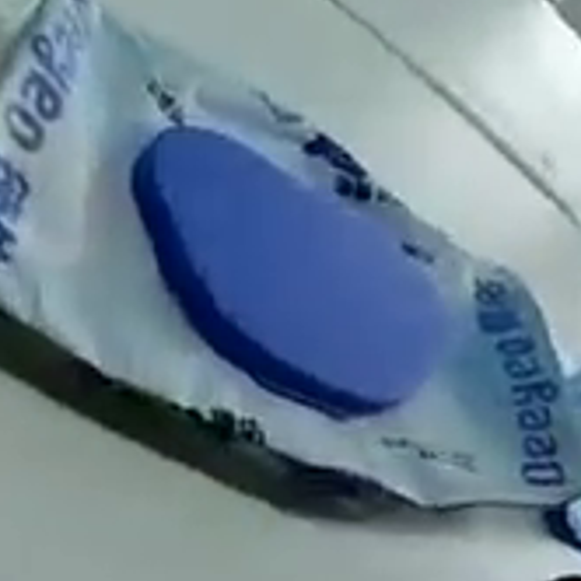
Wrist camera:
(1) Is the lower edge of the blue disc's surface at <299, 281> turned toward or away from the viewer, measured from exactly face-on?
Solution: toward the viewer
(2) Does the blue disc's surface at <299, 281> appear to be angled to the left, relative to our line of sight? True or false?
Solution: false
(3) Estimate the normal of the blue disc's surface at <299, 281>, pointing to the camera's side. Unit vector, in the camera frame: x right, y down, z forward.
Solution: (0.65, -0.48, -0.59)
